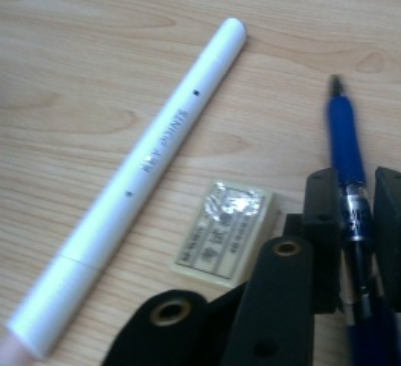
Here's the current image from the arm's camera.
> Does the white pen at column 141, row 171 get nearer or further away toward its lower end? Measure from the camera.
Nearer
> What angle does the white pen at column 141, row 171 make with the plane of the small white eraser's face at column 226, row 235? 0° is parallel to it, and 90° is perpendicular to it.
0°
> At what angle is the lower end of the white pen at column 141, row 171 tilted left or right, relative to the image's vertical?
Left by 34°
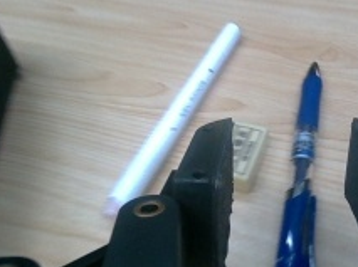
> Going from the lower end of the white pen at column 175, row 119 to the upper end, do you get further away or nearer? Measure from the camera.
Further away
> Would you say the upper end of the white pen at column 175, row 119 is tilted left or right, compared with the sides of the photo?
Right
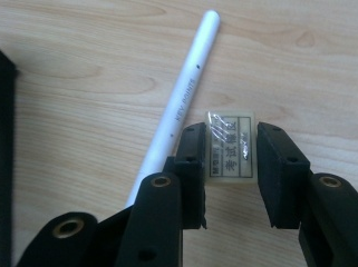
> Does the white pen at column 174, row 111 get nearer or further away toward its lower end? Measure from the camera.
Nearer
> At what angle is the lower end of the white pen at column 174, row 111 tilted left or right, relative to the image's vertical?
Left by 23°
